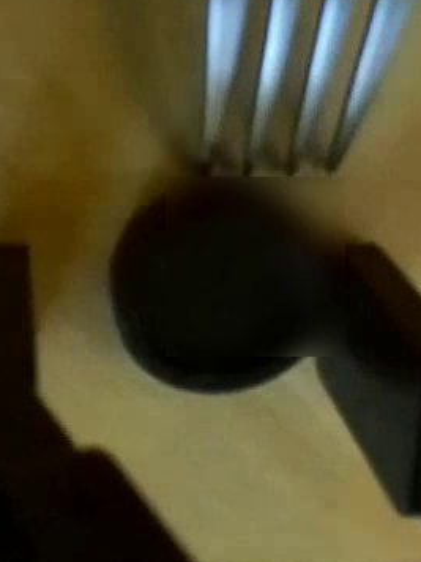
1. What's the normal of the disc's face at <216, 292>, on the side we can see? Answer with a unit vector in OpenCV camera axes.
(0.13, 0.45, -0.88)
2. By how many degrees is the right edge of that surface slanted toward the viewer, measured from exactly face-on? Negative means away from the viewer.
-9
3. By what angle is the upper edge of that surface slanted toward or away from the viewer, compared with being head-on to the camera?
Toward by 28 degrees.
